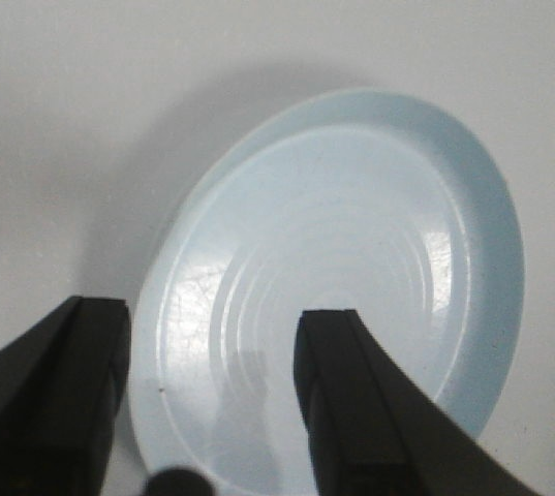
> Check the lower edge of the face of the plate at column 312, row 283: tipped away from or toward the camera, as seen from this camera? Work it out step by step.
Normal (right, down, forward): (0.51, 0.20, -0.84)
Result: away
